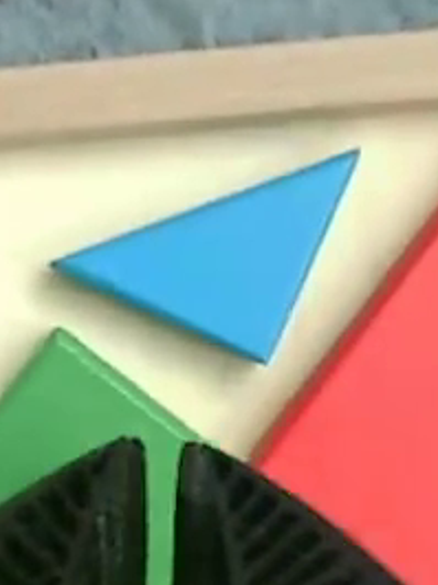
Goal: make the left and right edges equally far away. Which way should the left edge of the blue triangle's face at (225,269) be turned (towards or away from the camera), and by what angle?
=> Turn it 7° away from the camera.
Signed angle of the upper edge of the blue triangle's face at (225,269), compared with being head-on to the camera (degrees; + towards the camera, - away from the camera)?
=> -6
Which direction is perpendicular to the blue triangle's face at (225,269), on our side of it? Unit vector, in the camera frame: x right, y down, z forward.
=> x=0.11, y=-0.08, z=-0.99
